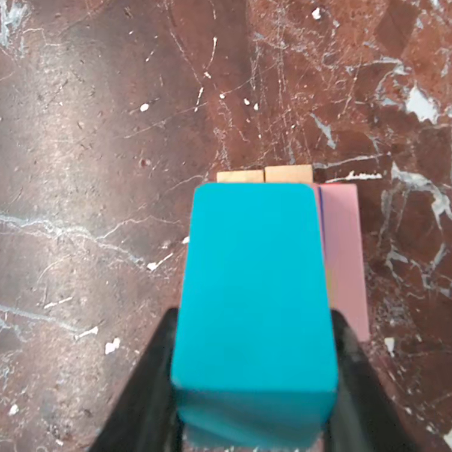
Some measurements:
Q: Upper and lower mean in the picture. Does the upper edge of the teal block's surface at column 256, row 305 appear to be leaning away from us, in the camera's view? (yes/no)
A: Yes
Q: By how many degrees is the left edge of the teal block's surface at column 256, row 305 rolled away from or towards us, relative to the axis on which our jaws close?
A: 0°
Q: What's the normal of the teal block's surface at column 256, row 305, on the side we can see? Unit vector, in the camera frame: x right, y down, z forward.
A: [-0.04, -0.58, -0.81]
